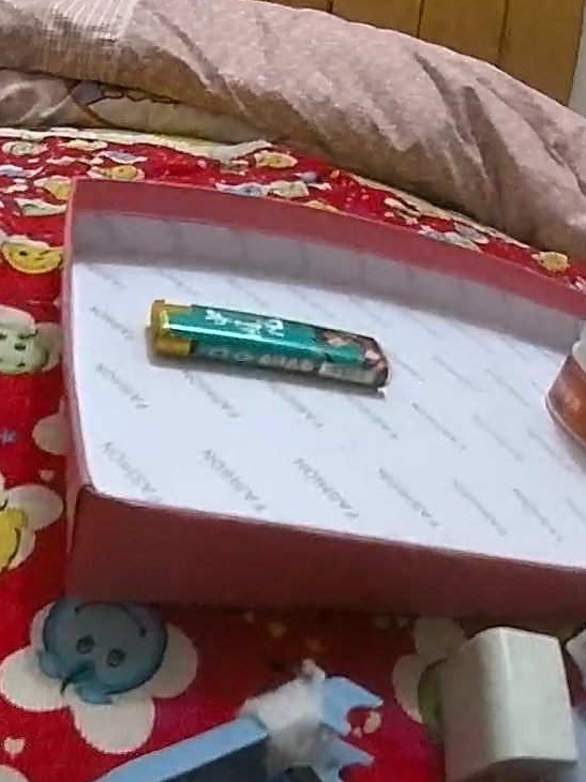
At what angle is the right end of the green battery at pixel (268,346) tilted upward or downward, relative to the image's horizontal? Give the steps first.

Ends: right (389,371); left (146,327)
Result: downward by 10°

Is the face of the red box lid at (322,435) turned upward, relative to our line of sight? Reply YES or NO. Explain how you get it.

Normal (right, down, forward): x=0.30, y=-0.78, z=-0.56
Result: YES

